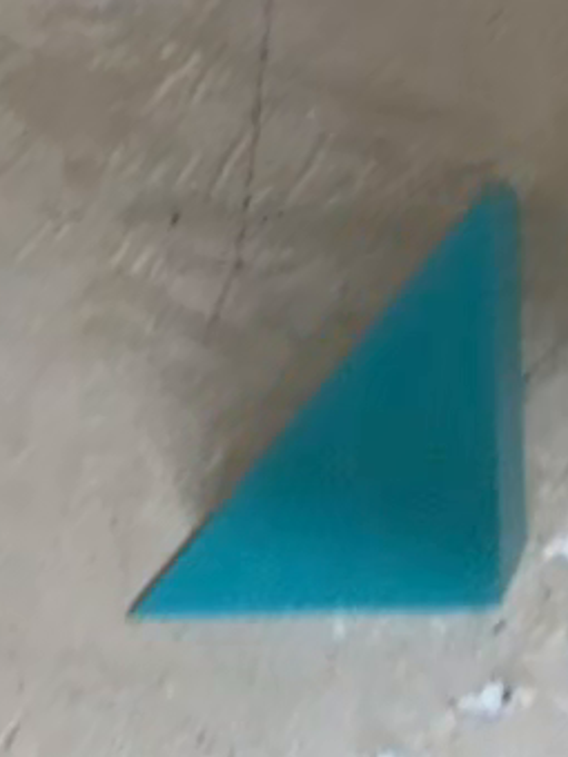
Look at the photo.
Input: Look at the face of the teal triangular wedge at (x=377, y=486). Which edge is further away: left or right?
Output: the left edge
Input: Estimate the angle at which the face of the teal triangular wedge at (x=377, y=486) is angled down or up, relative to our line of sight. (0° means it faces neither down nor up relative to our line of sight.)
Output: 8 degrees down
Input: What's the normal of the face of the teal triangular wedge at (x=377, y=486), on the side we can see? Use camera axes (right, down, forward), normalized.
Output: [-0.24, 0.07, -0.97]
